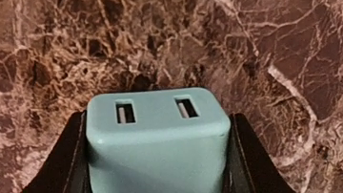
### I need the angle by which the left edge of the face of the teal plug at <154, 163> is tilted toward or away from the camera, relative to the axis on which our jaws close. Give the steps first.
Normal (right, down, forward): [0.17, 0.41, -0.90]
Line between the fingertips: [1.00, -0.01, 0.03]
Result: toward the camera by 8°

